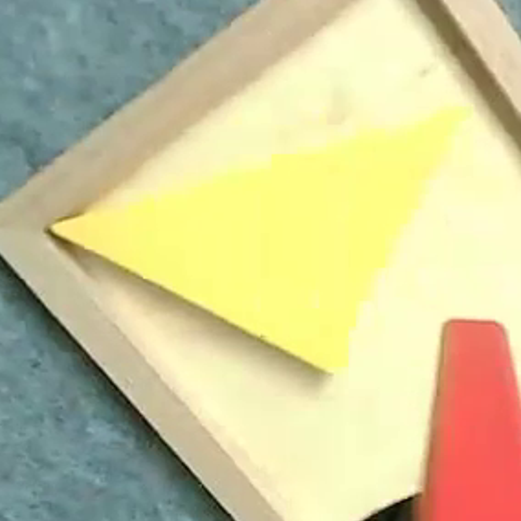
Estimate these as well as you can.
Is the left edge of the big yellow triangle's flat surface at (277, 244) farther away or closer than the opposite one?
Farther away
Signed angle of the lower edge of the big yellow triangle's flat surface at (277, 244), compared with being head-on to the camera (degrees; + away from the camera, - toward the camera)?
5
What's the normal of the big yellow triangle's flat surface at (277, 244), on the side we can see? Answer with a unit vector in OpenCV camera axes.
(-0.17, 0.10, -0.98)
